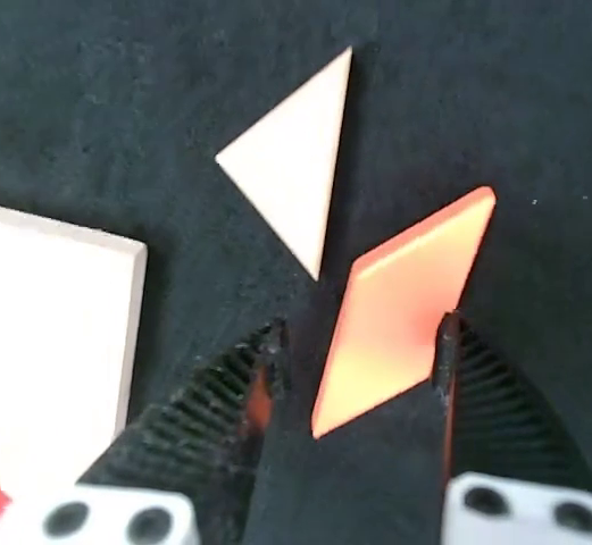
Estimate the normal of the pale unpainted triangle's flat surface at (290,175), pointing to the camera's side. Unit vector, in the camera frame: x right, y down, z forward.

(-0.10, 0.37, -0.92)

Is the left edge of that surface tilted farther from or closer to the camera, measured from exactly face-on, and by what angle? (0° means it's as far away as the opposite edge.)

7° farther

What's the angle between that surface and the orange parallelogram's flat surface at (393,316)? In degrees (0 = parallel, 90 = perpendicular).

6°

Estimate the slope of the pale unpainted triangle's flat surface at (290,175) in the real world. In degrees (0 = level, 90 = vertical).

4°

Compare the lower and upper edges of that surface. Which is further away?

lower

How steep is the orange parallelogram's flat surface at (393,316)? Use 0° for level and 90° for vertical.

3°

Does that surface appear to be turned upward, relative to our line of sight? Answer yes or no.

no

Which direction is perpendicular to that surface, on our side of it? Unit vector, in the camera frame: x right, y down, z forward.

(-0.01, 0.42, -0.91)

